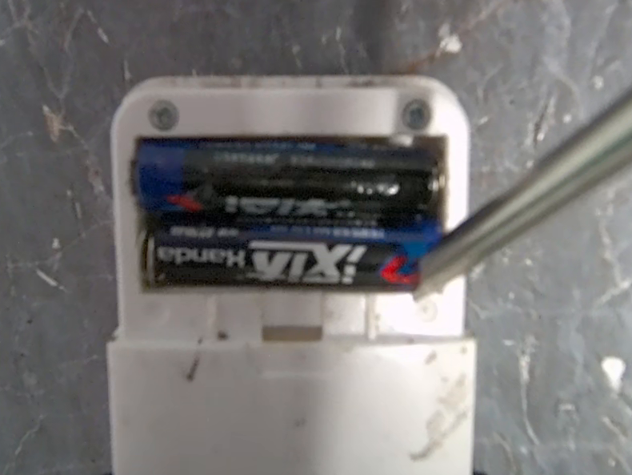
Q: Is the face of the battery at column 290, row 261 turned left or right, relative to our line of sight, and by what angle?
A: 2 degrees left
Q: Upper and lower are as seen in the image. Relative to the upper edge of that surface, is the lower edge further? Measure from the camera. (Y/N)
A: Y
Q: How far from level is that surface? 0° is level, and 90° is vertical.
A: 14 degrees
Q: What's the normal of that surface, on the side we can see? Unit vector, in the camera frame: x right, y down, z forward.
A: [0.01, 0.29, -0.96]
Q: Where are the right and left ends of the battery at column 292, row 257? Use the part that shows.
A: column 440, row 261 and column 145, row 253
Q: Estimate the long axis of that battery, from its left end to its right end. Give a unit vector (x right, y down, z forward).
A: [1.00, 0.03, 0.01]
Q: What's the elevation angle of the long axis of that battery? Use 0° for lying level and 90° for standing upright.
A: 13 degrees
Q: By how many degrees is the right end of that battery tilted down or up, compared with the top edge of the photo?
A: 2 degrees down
